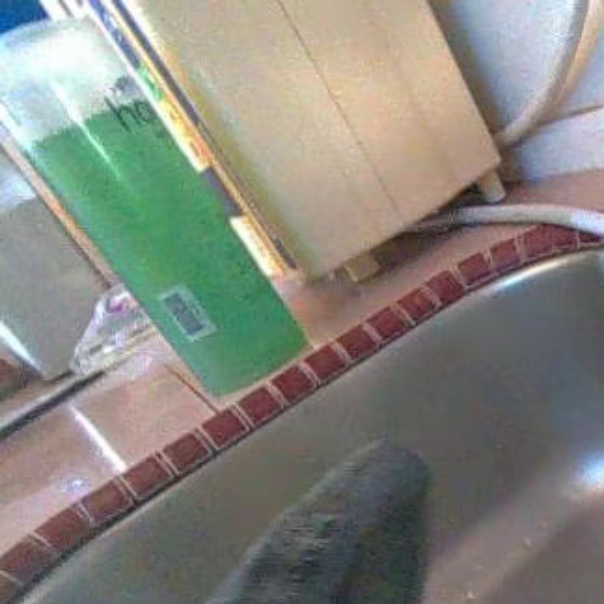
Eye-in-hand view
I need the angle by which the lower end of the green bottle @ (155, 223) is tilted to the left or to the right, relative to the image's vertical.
35 degrees right.

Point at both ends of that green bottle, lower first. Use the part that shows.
(260, 377) and (18, 28)

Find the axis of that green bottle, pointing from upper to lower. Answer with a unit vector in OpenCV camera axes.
x=0.49, y=0.86, z=0.13

